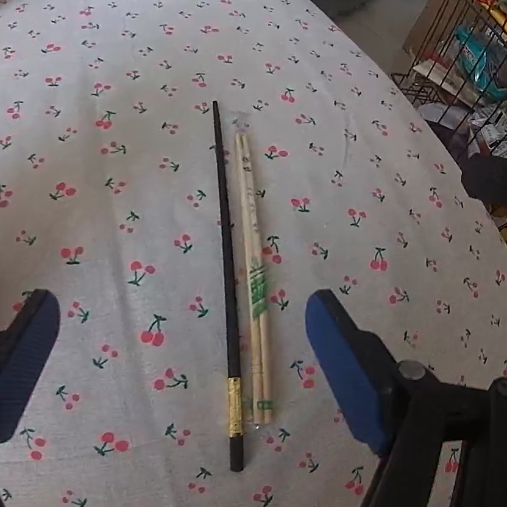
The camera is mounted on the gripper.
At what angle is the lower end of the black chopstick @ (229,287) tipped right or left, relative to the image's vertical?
right by 3 degrees
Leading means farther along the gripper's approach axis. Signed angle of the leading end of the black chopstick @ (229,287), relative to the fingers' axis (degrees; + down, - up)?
-43
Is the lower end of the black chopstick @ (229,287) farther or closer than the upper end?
closer
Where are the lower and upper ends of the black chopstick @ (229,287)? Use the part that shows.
(236,472) and (215,100)
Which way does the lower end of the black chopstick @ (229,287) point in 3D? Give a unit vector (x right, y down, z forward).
x=0.10, y=0.92, z=-0.39
